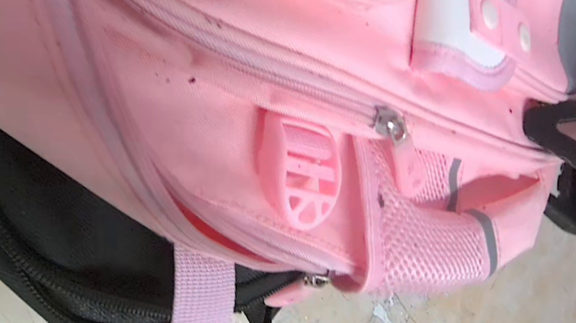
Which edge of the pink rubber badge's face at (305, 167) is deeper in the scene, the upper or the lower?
upper

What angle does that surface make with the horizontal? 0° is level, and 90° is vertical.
12 degrees

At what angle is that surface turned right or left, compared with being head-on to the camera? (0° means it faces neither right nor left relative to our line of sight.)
right by 40 degrees

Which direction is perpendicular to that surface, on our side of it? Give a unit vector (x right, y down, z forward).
[0.61, -0.14, -0.78]

